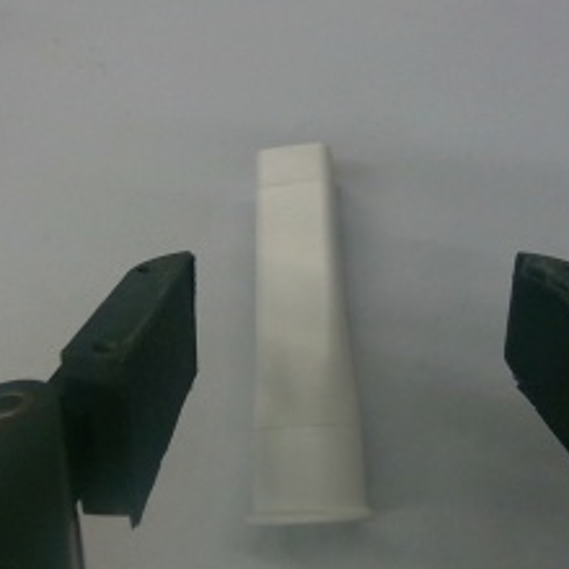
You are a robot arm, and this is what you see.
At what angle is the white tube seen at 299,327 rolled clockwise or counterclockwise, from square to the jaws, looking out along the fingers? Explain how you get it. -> Ends: upper 292,146; lower 307,522
Axis, lower to upper (right, down, forward): x=-0.03, y=-0.95, z=0.32
Fingers: x=0.02, y=-0.35, z=0.94
Result: Counterclockwise by 3°.
